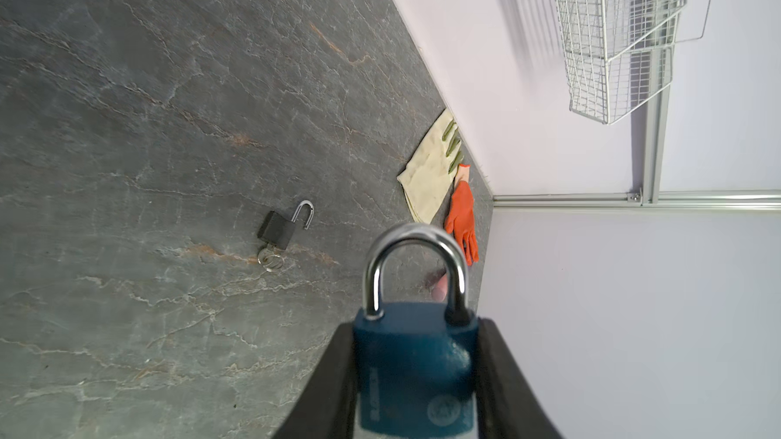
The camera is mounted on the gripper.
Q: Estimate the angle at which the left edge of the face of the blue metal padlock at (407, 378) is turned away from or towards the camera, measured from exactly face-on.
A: 8° away
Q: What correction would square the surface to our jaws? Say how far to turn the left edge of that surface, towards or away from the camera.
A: Turn it 7° towards the camera
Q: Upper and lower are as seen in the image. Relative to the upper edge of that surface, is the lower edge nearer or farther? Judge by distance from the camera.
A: Farther
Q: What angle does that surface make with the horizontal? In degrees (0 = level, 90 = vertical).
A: 63°
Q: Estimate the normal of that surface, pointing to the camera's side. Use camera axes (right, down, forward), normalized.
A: x=-0.17, y=0.22, z=-0.96
